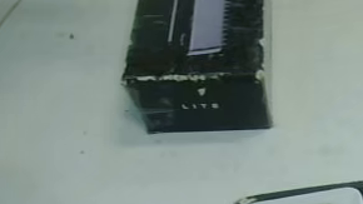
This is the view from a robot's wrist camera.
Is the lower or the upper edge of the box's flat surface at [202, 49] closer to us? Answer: Lower
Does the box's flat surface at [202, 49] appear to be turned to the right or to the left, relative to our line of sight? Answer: Left
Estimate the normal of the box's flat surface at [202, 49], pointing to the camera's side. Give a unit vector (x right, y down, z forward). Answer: x=-0.26, y=-0.71, z=-0.65
